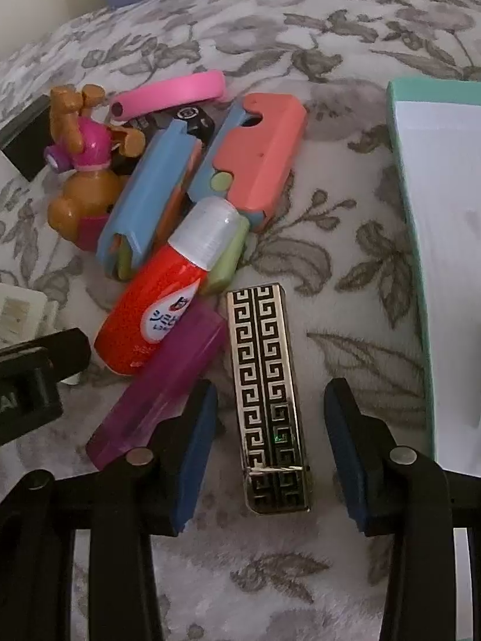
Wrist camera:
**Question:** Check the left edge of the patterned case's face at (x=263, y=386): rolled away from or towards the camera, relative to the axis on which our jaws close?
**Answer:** away

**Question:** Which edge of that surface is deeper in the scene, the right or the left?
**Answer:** left

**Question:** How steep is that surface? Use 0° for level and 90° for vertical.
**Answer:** 2°

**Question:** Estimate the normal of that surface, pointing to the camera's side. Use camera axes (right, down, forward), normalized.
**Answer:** x=-0.22, y=-0.29, z=-0.93

